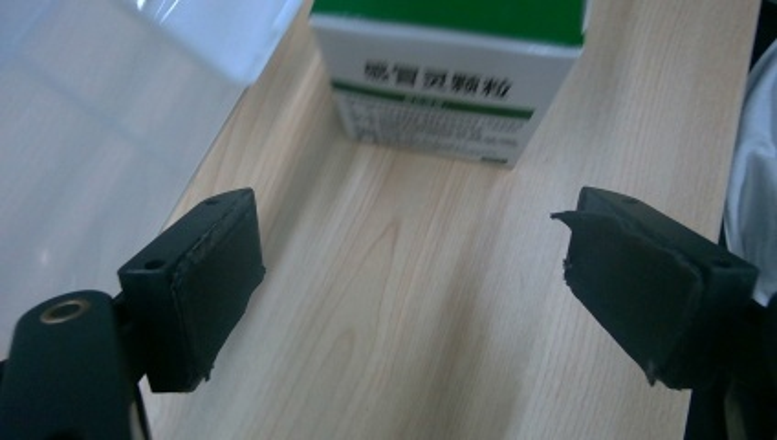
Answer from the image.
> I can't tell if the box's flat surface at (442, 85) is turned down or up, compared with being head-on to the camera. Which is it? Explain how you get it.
Normal (right, down, forward): (-0.21, 0.95, -0.25)
Result: Down.
